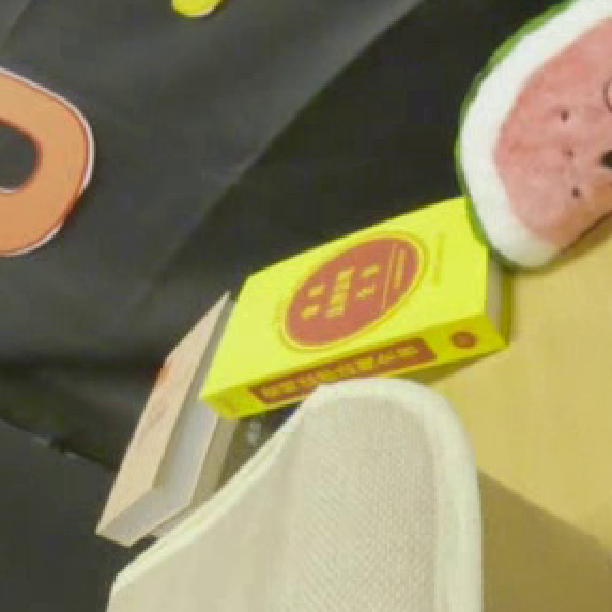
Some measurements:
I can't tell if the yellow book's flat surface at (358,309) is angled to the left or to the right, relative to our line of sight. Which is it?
Left.

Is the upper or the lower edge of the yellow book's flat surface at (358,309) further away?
Upper.

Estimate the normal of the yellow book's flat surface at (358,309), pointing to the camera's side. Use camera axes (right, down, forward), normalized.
[-0.60, -0.63, -0.50]

